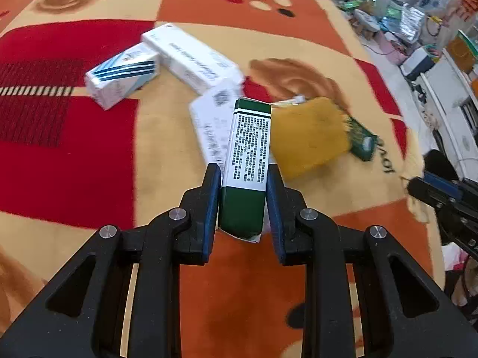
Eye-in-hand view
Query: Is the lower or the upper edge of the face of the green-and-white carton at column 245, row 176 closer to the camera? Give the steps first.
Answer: Normal (right, down, forward): (0.17, -0.22, -0.96)
Result: the lower edge
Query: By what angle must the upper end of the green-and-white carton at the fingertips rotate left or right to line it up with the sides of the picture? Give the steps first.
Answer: Ends: upper column 251, row 98; lower column 239, row 242
Result: turn it 5 degrees left
